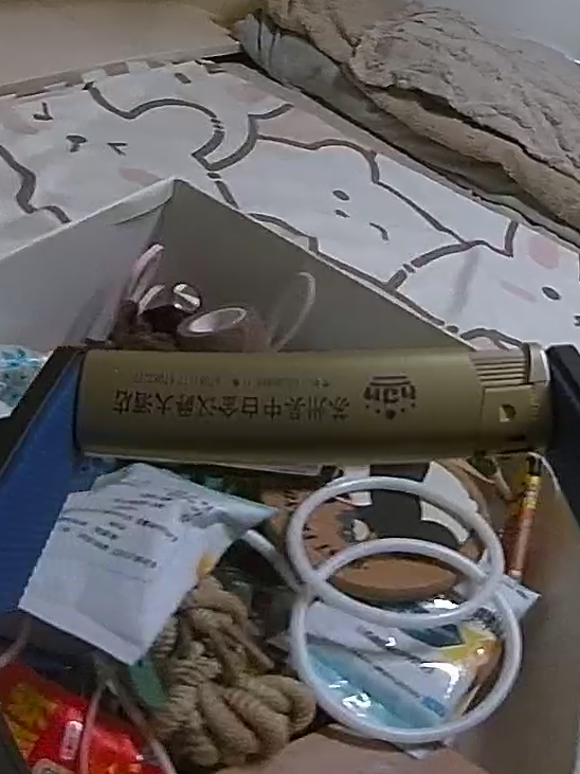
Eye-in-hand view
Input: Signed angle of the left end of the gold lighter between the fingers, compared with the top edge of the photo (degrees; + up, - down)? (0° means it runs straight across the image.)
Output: -2
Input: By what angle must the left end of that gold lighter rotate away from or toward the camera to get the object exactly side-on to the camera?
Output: Turn it 3 degrees toward the camera.
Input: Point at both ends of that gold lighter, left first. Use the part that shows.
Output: (74,411) and (554,394)
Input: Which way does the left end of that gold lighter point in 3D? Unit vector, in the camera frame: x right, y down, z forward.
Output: (-1.00, 0.03, 0.07)
